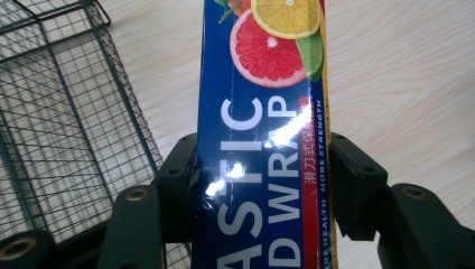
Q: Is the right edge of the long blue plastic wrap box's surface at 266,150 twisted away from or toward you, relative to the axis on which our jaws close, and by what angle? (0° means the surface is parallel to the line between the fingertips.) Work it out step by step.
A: Normal (right, down, forward): [-0.05, -0.21, -0.98]
Line between the fingertips: [1.00, 0.00, 0.00]
Result: toward by 3°
